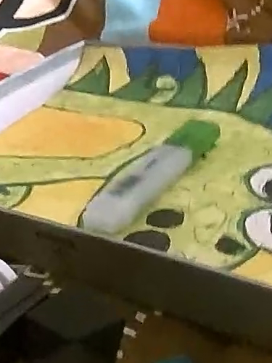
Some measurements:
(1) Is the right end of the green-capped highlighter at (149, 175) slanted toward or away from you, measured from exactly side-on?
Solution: Away from me
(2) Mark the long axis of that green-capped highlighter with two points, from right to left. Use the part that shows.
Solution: (214, 122) and (85, 230)
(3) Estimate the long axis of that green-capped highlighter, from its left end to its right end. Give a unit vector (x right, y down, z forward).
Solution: (0.56, -0.48, 0.67)
